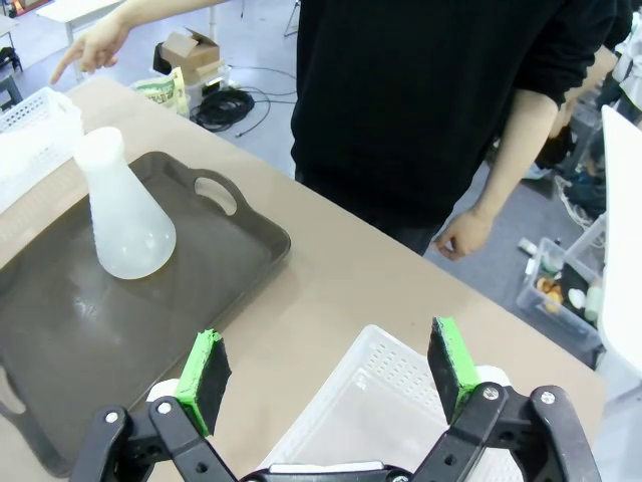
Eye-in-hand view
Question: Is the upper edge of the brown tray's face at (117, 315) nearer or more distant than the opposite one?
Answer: more distant

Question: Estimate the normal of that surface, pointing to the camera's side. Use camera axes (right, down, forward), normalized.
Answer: x=0.10, y=-0.60, z=-0.80

